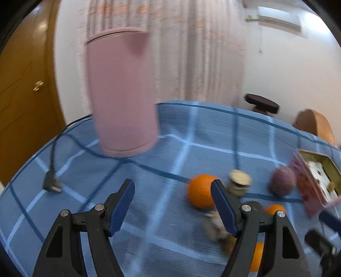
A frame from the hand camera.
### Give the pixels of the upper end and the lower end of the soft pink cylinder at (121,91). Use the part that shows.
(119,28) and (131,156)

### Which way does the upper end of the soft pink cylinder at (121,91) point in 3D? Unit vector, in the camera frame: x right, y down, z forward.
x=0.01, y=-0.85, z=-0.53

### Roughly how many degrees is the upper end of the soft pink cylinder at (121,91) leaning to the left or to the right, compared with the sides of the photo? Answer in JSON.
{"direction": "left", "degrees": 5}

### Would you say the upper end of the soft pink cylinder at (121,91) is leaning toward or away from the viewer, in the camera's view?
toward

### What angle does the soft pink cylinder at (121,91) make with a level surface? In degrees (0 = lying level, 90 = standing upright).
90°

